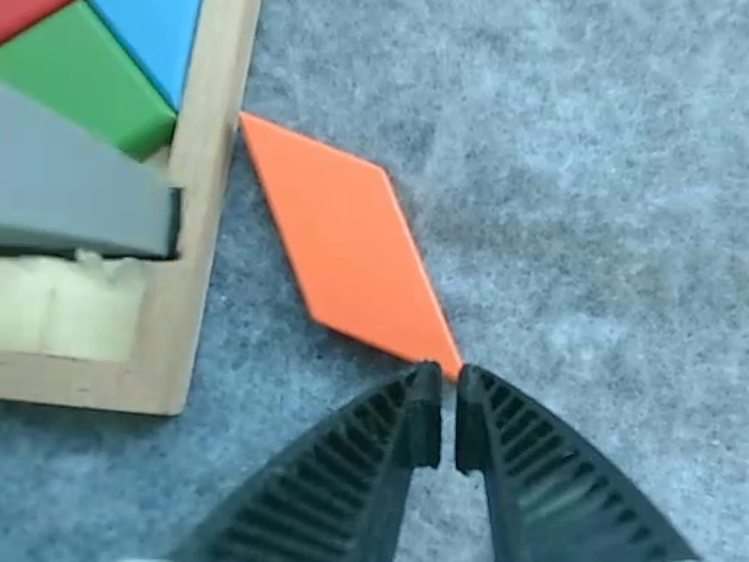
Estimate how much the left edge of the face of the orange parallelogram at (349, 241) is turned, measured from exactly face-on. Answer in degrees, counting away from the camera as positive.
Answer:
7
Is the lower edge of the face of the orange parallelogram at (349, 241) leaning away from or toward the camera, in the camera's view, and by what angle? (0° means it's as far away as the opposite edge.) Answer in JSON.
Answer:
{"direction": "toward", "degrees": 9}
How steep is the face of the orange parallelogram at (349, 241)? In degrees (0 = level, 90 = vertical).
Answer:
4°
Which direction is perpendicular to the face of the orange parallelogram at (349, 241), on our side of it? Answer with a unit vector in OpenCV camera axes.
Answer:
x=-0.08, y=-0.10, z=-0.99
